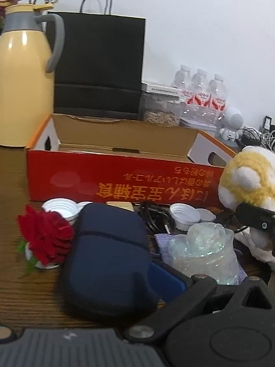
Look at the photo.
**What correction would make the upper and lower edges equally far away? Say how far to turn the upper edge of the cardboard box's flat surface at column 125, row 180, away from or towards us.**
turn it away from us by 29 degrees

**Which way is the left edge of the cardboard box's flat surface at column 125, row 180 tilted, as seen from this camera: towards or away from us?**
towards us

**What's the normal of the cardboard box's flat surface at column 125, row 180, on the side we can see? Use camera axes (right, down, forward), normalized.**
(0.19, 0.49, -0.85)

